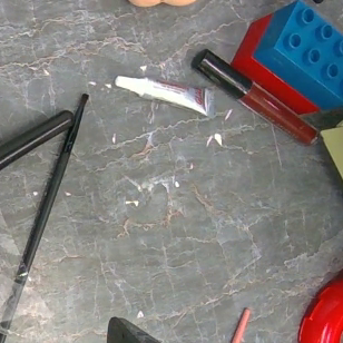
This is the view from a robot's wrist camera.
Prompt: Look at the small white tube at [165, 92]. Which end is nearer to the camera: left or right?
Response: left

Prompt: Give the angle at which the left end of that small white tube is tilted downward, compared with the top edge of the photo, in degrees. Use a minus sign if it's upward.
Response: -12

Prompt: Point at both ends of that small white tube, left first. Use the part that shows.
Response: [114, 81] and [217, 103]

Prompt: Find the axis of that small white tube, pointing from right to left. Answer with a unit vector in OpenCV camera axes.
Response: (-0.84, -0.17, -0.51)

